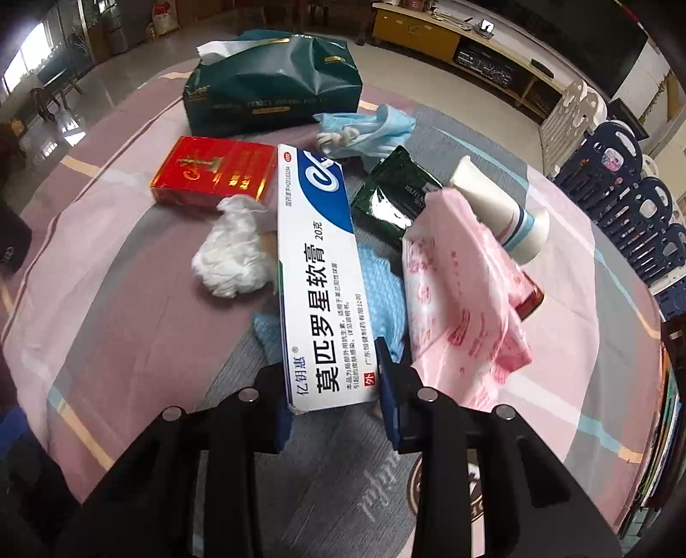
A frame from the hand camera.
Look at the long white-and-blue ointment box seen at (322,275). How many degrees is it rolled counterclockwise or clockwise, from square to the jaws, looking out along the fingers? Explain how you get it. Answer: Ends: upper (308,141); lower (339,409)
Axis, lower to upper (right, down, forward): x=-0.14, y=-0.90, z=0.41
Fingers: x=-0.01, y=-0.26, z=0.97
Result: Counterclockwise by 10°.
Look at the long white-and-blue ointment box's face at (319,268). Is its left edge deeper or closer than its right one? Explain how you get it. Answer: Normal (right, down, forward): x=0.49, y=-0.42, z=-0.76
Result: Closer.
